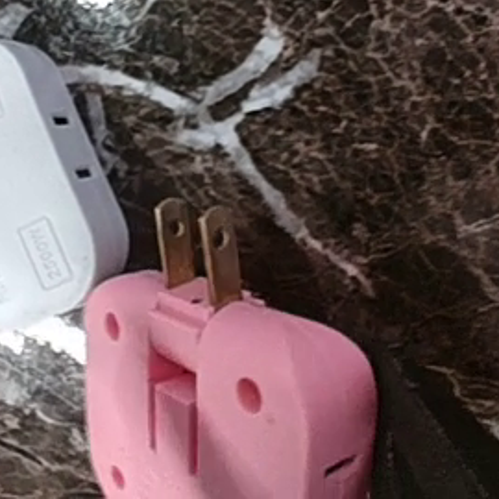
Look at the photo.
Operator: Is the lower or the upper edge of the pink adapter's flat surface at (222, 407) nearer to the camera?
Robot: Upper.
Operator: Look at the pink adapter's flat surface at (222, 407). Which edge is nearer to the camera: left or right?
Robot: Right.
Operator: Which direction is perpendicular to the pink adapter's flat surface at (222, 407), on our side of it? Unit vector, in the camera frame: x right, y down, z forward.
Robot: [-0.67, 0.15, -0.73]
